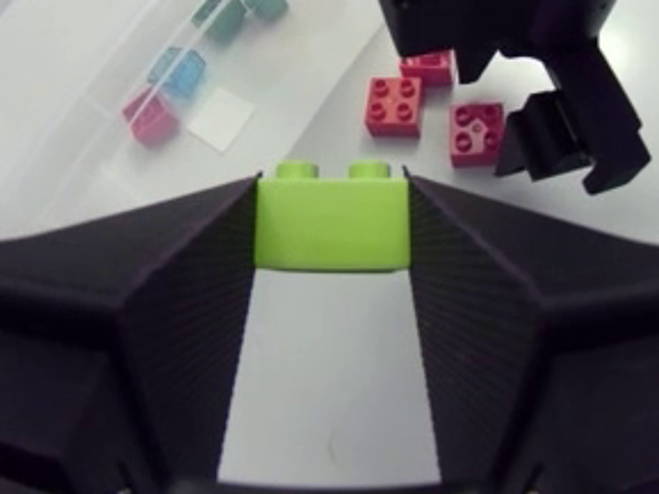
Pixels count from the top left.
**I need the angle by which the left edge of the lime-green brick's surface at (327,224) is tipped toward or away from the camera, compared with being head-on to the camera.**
away by 1°

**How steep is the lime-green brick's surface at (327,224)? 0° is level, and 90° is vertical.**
27°

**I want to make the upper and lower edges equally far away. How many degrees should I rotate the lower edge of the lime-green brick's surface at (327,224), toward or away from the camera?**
turn it toward the camera by 6°

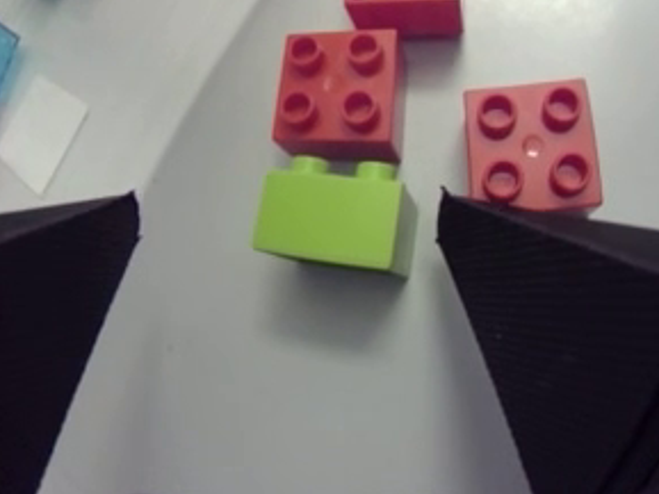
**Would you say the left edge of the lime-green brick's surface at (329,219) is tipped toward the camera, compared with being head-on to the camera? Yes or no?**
no

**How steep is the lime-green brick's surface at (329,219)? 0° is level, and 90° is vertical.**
2°

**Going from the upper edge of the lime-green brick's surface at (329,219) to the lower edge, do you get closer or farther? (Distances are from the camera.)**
closer

